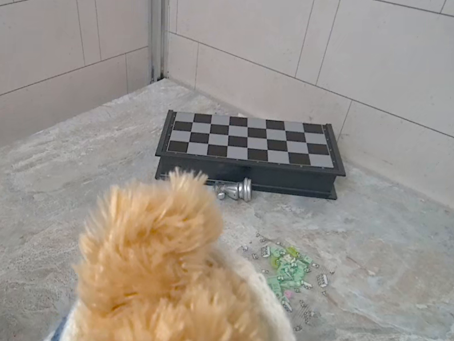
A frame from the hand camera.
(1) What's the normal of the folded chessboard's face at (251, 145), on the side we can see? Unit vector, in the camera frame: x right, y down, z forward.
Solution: x=0.11, y=-0.81, z=-0.58
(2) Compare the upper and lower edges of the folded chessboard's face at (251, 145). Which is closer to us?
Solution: Lower.
